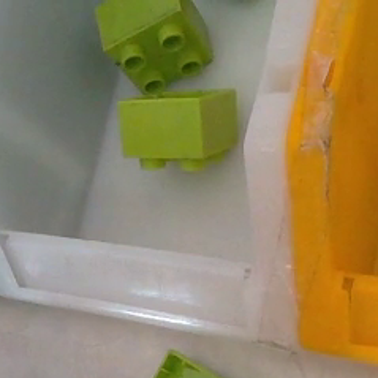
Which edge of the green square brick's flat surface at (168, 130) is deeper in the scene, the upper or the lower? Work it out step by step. Normal (right, down, forward): (-0.40, 0.30, -0.86)
Result: The lower edge.
